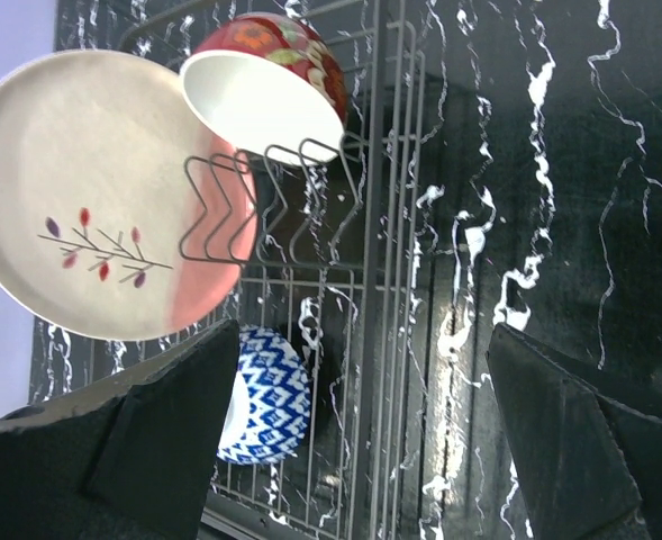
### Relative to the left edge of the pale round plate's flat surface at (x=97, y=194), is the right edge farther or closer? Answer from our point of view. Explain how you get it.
Normal (right, down, forward): [0.73, 0.06, -0.68]
Result: farther

